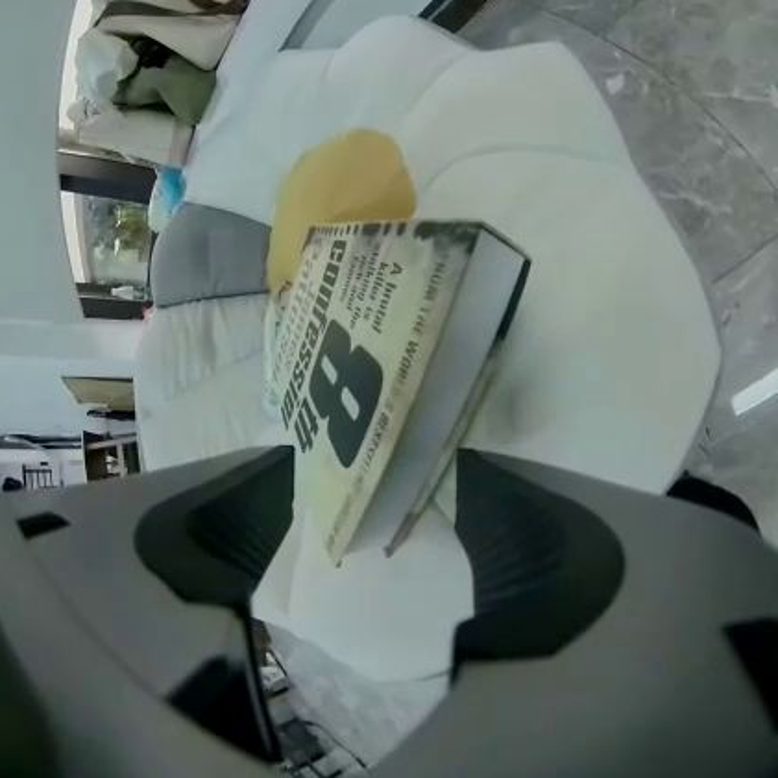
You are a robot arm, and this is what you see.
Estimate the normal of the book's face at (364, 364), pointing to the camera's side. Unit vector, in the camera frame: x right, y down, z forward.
x=-0.82, y=-0.08, z=-0.57

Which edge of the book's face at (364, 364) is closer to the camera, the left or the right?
The right edge.

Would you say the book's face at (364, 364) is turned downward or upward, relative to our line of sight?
Upward.

